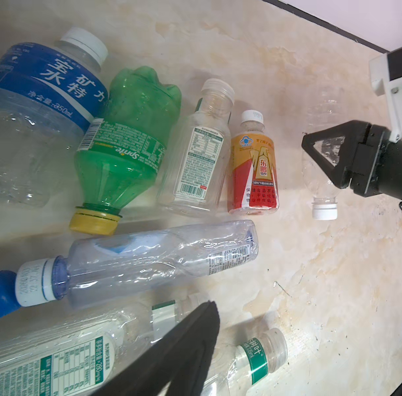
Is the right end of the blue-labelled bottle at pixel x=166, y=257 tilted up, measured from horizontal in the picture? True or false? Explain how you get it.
Ends: right x=257, y=238; left x=15, y=289
Result: true

